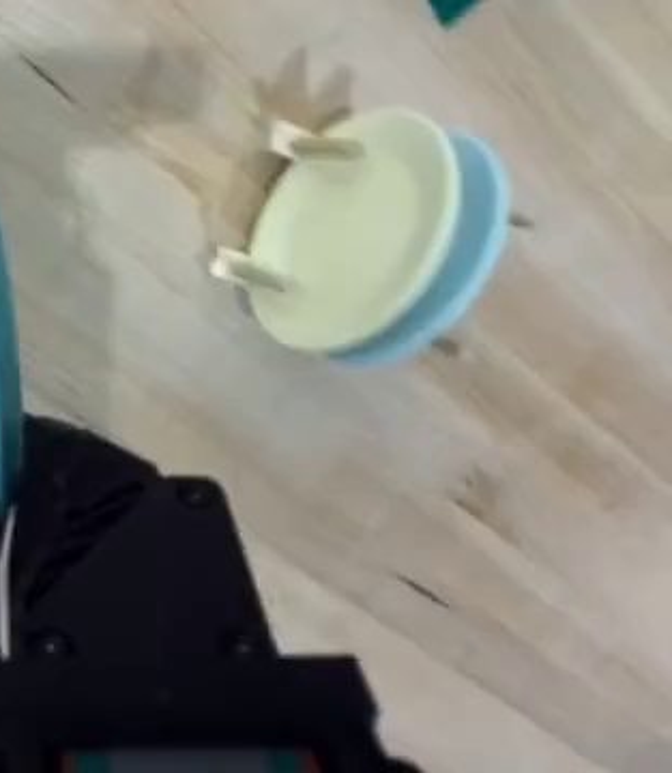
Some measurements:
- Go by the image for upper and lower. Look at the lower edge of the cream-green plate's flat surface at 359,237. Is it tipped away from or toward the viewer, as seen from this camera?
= Toward the viewer
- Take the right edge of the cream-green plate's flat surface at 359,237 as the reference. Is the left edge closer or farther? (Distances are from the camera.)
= Farther
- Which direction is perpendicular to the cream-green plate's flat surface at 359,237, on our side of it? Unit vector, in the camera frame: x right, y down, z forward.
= x=-0.69, y=-0.25, z=-0.68
